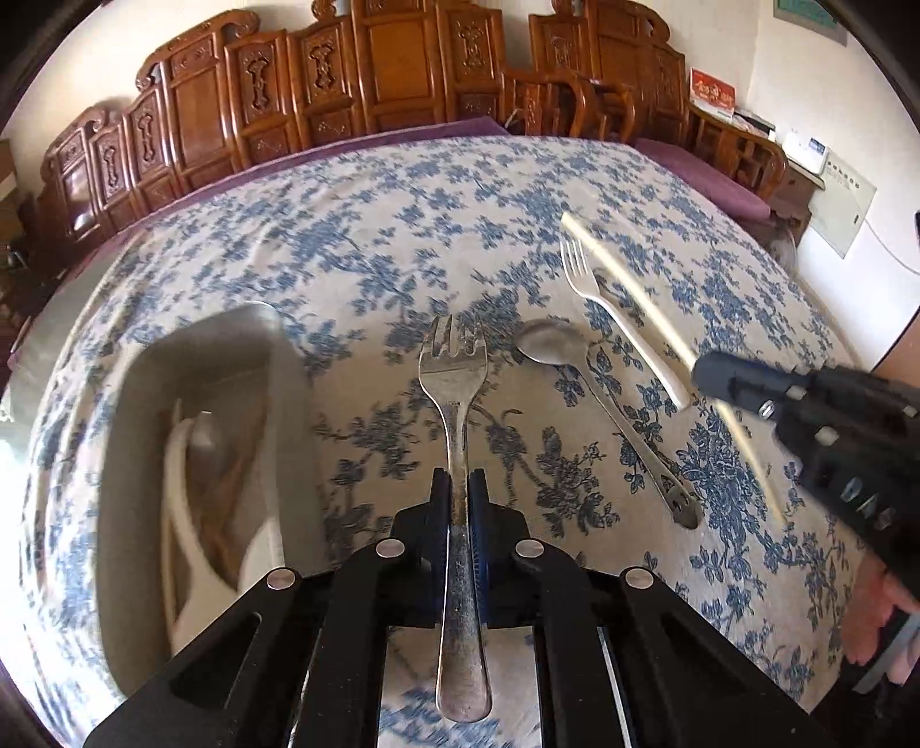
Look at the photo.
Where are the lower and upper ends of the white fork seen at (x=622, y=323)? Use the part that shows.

(x=687, y=406) and (x=549, y=246)

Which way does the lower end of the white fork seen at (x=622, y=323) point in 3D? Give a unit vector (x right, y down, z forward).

(0.34, 0.73, -0.60)

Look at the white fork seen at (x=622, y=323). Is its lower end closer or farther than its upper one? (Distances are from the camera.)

Closer

